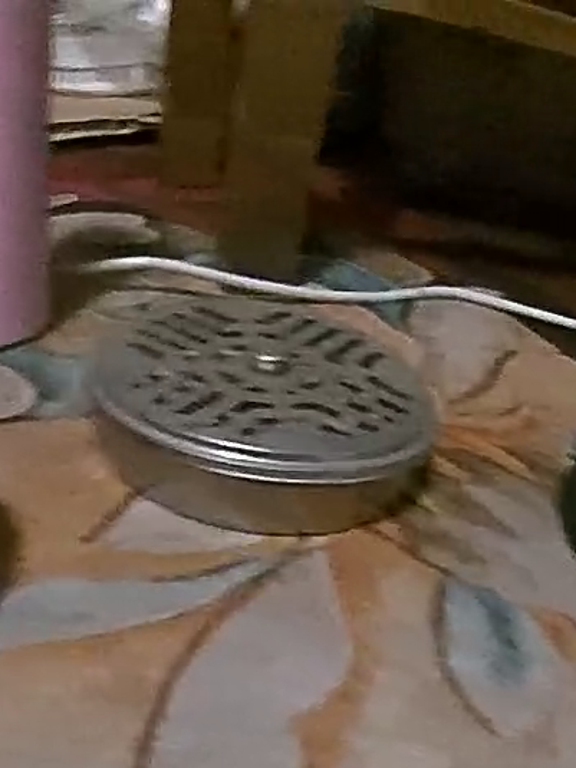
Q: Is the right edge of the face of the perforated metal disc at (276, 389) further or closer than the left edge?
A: further
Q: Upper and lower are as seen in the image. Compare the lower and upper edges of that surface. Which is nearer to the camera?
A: lower
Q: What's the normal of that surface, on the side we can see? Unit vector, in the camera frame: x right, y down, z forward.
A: x=0.17, y=-0.85, z=-0.50
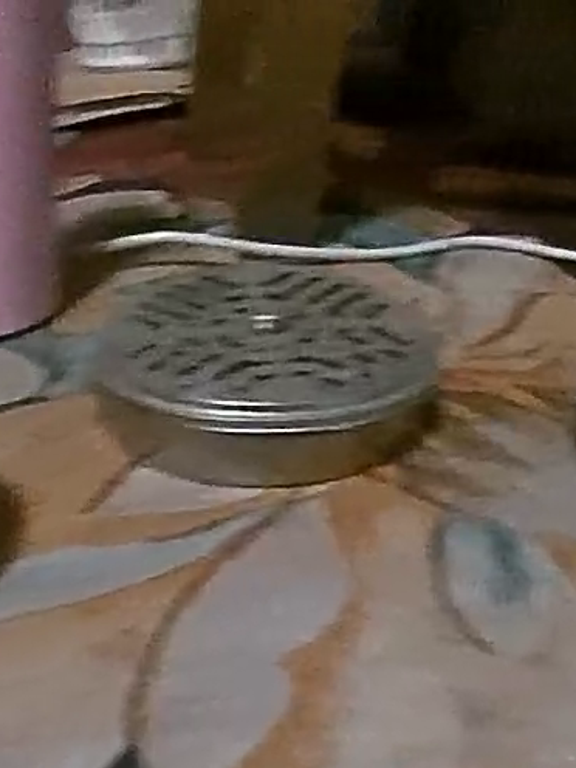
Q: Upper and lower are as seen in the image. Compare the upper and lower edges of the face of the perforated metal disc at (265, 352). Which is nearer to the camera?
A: lower
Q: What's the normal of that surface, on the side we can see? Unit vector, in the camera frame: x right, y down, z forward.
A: x=0.07, y=-0.84, z=-0.53
